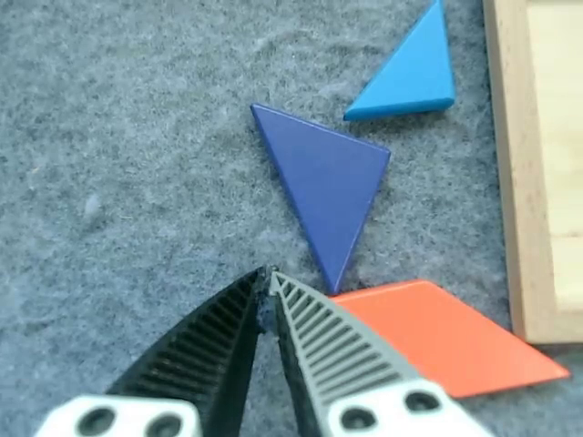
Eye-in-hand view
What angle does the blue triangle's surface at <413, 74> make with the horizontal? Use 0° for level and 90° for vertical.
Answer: 1 deg
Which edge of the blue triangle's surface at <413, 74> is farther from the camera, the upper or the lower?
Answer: The upper edge
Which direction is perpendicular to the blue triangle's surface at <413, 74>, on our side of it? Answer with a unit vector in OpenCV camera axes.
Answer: [-0.07, -0.08, -0.99]
